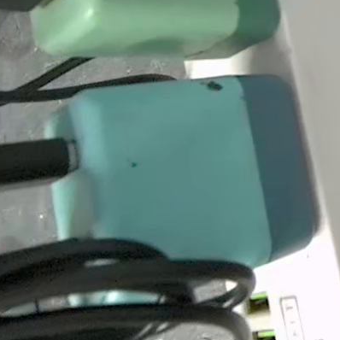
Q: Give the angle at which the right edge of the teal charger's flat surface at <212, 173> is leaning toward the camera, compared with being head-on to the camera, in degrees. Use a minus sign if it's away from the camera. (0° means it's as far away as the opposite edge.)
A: -28
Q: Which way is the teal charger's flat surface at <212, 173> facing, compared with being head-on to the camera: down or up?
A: up
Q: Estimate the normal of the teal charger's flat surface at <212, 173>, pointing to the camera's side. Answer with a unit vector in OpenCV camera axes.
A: (0.41, -0.16, -0.90)
